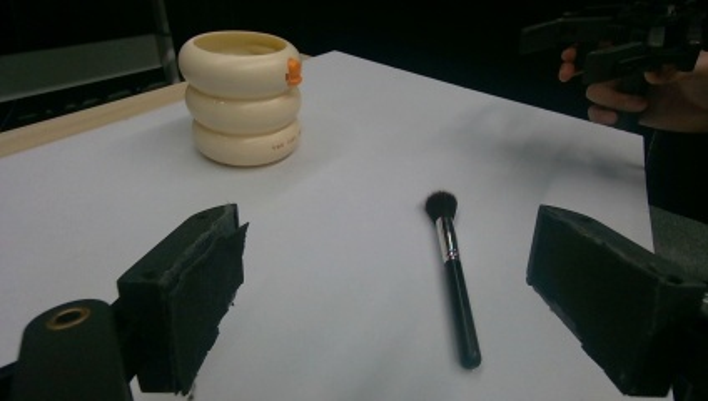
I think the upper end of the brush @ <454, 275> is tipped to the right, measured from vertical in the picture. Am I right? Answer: no
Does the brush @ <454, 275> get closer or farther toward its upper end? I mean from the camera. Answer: farther
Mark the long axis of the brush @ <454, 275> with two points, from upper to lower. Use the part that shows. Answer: <438, 192> and <471, 368>
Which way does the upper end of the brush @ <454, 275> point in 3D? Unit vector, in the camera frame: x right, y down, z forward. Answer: [0.06, -0.64, 0.77]
